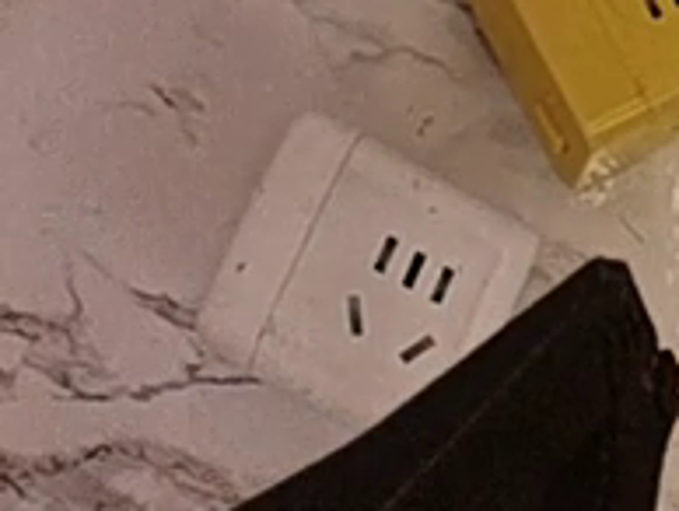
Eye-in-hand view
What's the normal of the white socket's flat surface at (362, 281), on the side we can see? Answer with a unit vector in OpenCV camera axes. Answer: x=-0.10, y=-0.11, z=-0.99
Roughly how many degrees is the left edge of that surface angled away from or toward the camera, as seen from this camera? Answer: Away by 5°.
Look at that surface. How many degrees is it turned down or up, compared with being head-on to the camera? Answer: Up by 5°.
